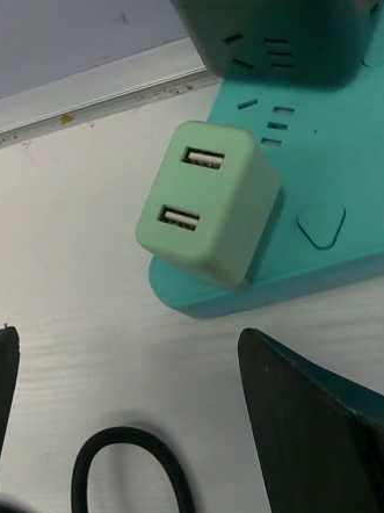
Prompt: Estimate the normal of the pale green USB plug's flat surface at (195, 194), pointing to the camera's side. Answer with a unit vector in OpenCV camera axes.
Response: (-0.25, -0.15, -0.96)

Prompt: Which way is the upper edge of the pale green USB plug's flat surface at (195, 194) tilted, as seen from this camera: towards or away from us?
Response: away

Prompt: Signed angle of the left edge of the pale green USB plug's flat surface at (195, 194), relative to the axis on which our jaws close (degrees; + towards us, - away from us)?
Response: -22

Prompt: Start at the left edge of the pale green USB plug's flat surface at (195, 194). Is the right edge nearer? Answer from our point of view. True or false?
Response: true

